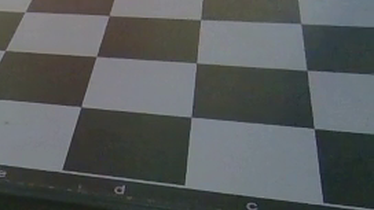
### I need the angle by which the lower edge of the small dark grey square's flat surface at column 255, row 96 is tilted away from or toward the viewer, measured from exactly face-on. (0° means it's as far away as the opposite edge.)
61° toward

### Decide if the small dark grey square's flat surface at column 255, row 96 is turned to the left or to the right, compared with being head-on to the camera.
right

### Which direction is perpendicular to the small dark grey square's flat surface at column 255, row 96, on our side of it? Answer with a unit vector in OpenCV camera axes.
x=0.19, y=-0.85, z=-0.49

